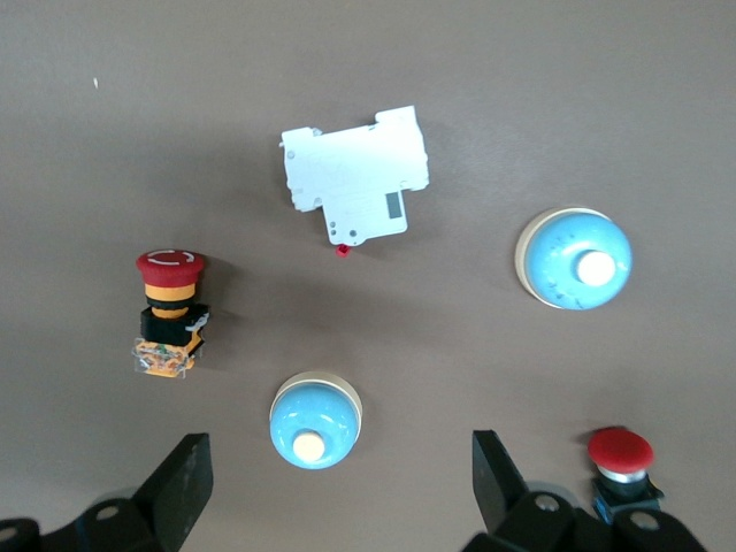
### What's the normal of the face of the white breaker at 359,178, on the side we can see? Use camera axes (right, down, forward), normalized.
[-0.04, 0.23, -0.97]

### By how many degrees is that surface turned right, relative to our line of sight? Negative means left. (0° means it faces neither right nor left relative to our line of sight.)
-4

